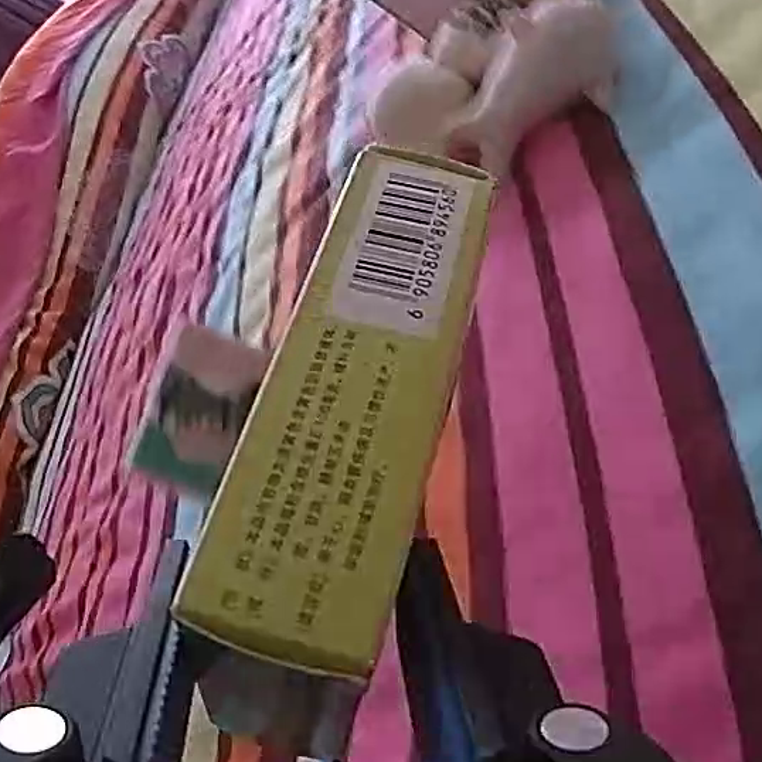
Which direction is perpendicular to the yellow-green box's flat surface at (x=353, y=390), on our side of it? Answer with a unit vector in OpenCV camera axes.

(-0.03, -0.58, -0.82)

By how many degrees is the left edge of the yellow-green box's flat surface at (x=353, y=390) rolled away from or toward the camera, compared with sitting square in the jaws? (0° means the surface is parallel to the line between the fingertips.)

away by 6 deg

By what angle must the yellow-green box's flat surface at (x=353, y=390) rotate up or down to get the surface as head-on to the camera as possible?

turn it down by 35 deg

